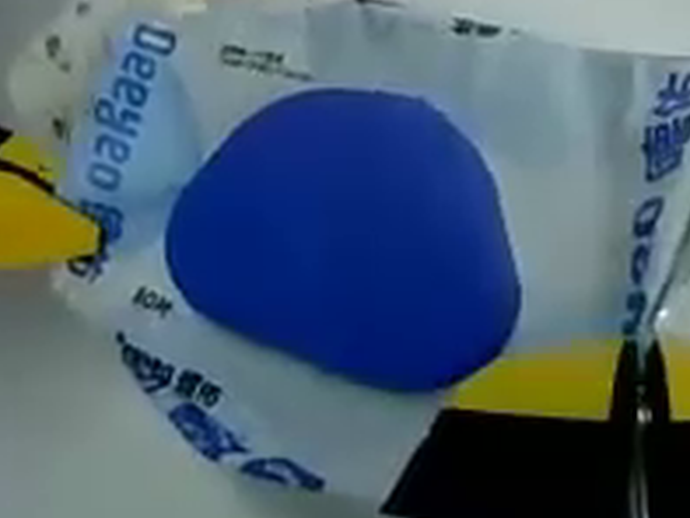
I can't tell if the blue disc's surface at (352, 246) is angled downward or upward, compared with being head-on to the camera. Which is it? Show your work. Normal (right, down, forward): [-0.63, -0.22, -0.75]
Result: Up
